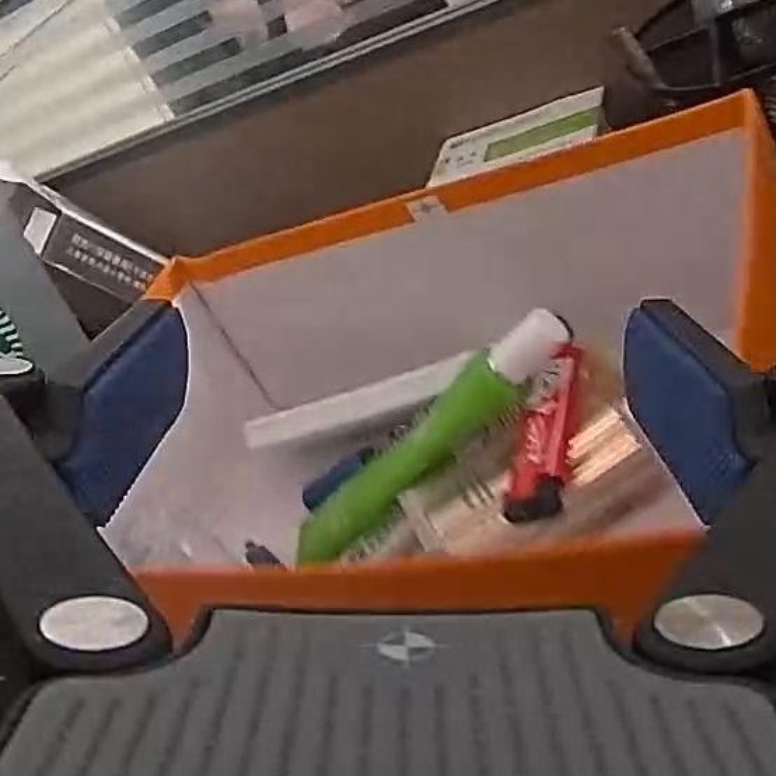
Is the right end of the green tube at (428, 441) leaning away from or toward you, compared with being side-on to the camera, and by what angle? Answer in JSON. {"direction": "toward", "degrees": 12}
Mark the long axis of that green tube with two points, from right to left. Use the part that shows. (559, 320) and (294, 558)
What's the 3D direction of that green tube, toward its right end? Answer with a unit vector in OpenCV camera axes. (0.72, -0.67, -0.20)
